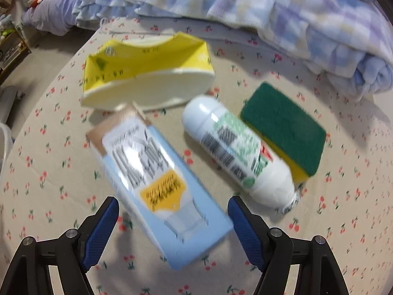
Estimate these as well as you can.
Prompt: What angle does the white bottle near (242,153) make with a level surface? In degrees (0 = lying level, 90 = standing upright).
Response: 0 deg

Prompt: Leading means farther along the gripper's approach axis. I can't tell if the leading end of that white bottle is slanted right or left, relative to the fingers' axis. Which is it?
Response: left

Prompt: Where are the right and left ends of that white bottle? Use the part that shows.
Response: (292,207) and (187,104)

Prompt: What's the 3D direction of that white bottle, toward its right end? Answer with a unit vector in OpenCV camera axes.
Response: (0.70, 0.68, -0.22)

